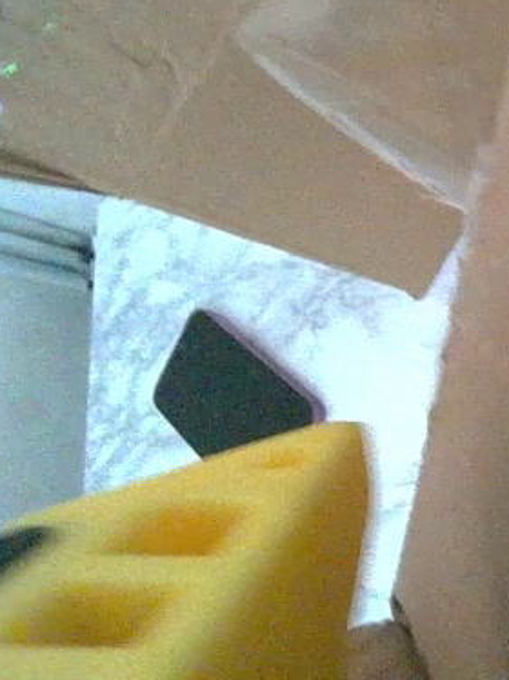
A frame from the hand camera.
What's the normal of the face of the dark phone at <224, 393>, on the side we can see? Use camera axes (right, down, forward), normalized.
x=-0.78, y=-0.18, z=-0.59
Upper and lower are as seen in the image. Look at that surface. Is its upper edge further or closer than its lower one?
Further.
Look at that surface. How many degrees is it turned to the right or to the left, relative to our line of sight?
54° left.
